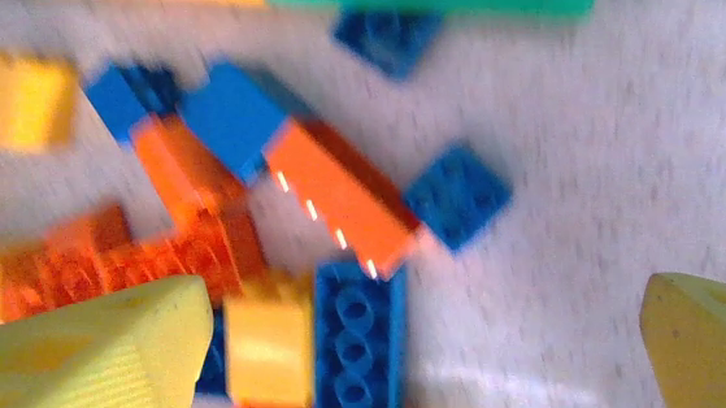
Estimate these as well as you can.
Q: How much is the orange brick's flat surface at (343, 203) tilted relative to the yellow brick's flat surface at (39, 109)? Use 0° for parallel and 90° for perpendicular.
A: 90°.
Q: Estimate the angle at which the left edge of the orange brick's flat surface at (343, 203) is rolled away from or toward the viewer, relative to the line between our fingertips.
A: 13° away from the viewer.
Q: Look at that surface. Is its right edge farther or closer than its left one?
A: Closer.
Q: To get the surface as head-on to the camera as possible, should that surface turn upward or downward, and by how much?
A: Turn it 10° upward.
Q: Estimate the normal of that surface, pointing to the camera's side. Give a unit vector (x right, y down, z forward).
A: (-0.34, 0.16, -0.93)
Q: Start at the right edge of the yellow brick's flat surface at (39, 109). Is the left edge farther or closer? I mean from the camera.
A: Closer.
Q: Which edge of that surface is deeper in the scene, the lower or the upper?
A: The lower edge.
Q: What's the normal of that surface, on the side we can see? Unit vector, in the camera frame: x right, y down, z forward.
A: (0.93, 0.21, -0.31)
